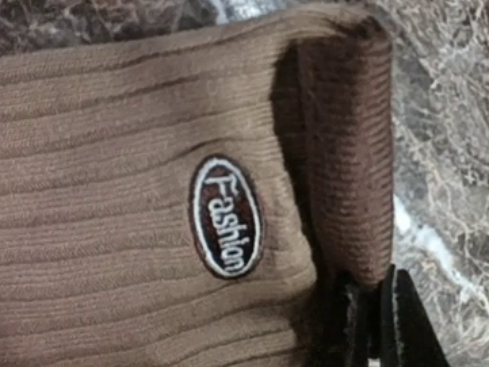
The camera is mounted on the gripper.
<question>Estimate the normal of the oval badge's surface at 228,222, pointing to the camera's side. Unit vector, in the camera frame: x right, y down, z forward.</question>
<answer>[0.35, 0.19, -0.92]</answer>
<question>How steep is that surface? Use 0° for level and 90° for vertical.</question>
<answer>4 deg</answer>
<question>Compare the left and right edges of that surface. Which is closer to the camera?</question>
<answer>left</answer>
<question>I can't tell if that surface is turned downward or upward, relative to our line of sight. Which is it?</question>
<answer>down</answer>
